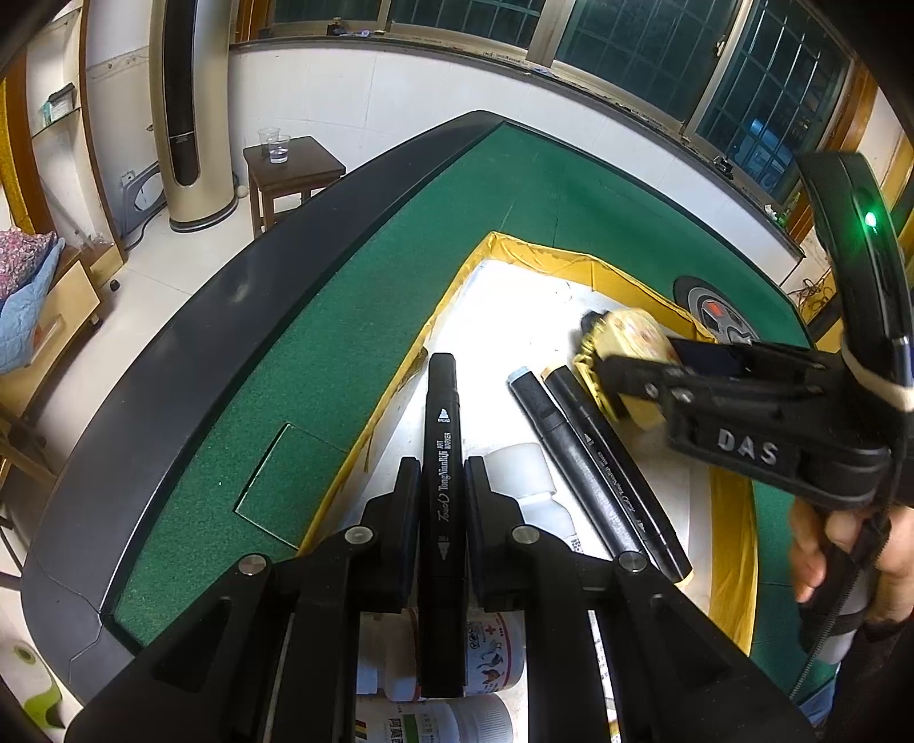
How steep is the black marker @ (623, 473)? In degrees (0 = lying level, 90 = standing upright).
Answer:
3°
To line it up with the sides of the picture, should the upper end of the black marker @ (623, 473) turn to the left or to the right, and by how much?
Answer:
turn it 32° to the right
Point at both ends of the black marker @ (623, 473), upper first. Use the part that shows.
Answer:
(552, 369) and (683, 580)
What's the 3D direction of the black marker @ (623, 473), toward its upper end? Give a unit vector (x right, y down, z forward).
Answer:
x=-0.46, y=-0.76, z=0.45
